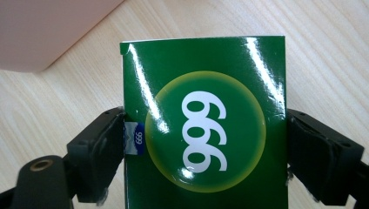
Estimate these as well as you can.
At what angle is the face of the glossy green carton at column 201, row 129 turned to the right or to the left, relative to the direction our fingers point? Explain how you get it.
Normal (right, down, forward): (-0.03, 0.05, -1.00)
Fingers: (-0.01, -0.30, 0.96)
Result: 2 deg left

